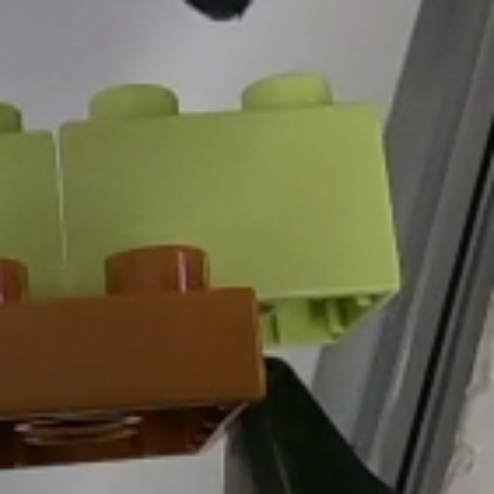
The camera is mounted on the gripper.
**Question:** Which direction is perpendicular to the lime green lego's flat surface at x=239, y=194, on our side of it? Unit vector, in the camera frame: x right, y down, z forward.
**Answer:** x=0.17, y=-0.25, z=-0.95

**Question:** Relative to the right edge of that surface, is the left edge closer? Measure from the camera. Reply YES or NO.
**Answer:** YES

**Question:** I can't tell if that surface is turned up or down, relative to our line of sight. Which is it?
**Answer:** Up.

